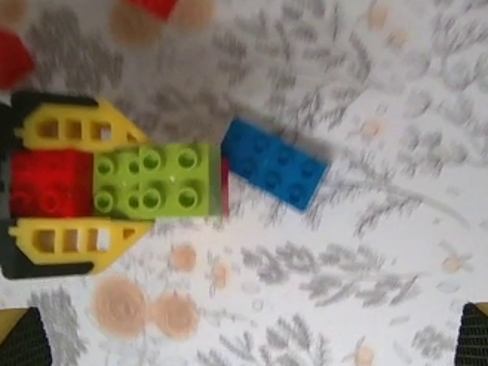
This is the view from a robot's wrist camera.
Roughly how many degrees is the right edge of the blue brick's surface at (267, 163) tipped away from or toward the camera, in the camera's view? 14° toward.
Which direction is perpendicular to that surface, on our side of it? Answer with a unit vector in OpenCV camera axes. [-0.28, 0.03, -0.96]
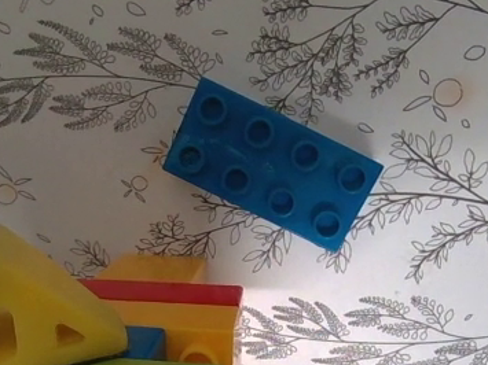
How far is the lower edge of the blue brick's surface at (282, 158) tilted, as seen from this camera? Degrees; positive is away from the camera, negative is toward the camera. 1
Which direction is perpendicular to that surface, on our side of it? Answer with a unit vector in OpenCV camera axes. [-0.04, 0.06, -1.00]
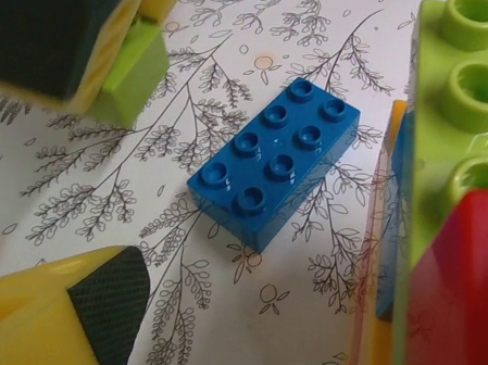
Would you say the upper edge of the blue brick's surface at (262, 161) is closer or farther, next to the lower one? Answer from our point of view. Farther.
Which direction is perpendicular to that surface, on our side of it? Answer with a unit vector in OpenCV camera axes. [-0.10, -0.48, -0.87]
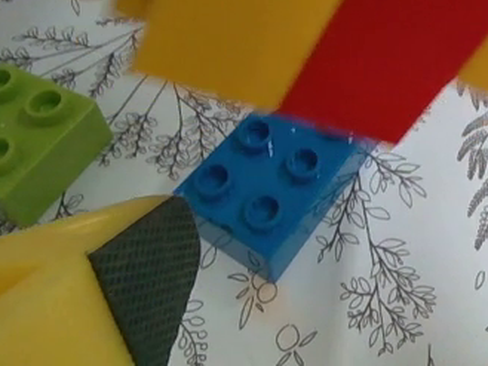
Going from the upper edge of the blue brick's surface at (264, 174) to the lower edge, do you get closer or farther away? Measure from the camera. Closer.
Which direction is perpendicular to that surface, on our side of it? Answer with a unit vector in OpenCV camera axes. [-0.12, -0.45, -0.89]
